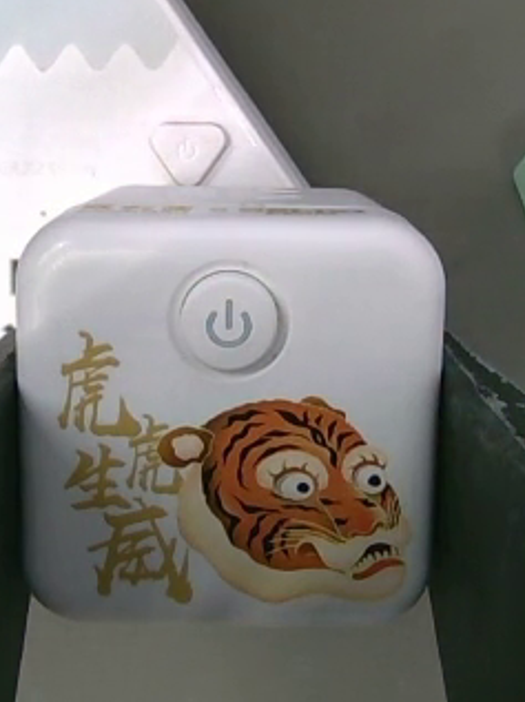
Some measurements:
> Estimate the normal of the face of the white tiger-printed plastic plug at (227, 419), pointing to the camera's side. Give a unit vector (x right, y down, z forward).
x=0.01, y=0.16, z=-0.99
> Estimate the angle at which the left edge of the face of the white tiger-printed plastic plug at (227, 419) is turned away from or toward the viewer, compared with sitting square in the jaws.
0°.
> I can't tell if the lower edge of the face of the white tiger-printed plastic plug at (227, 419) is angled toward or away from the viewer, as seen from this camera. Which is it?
Away from the viewer.
